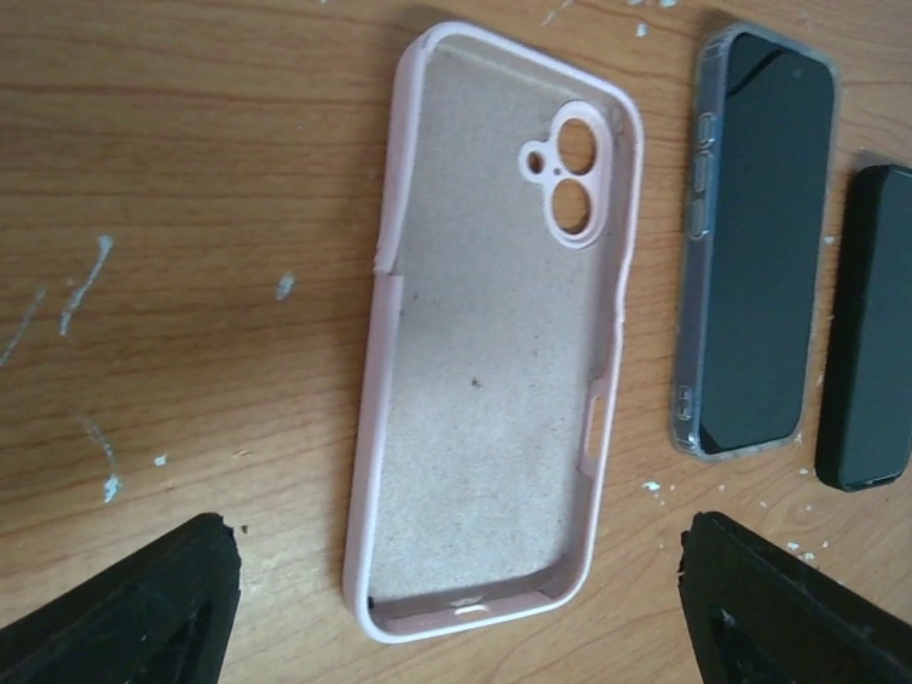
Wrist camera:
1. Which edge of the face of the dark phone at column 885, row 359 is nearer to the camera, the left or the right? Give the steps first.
Normal (right, down, forward): (0.49, 0.12, -0.86)
Result: The left edge.
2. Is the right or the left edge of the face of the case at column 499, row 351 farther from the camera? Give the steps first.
Normal (right, down, forward): (0.52, 0.10, -0.85)
Result: The right edge.
